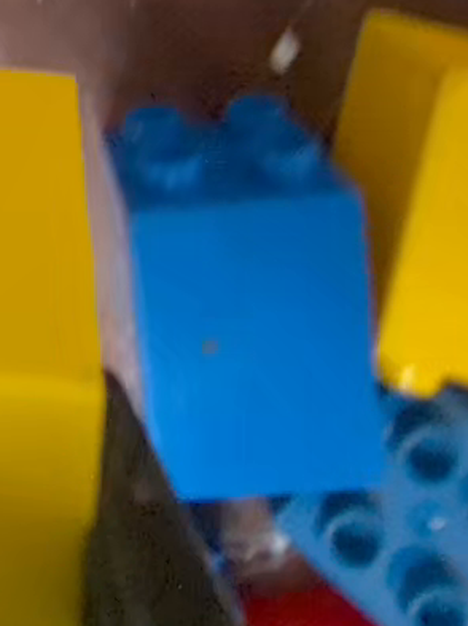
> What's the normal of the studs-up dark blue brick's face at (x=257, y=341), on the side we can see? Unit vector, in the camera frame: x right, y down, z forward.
[0.20, 0.45, -0.87]
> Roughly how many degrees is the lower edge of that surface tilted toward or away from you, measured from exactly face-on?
away by 28 degrees
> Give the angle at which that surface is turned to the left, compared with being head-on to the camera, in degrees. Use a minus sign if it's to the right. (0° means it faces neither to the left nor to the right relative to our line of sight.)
-14
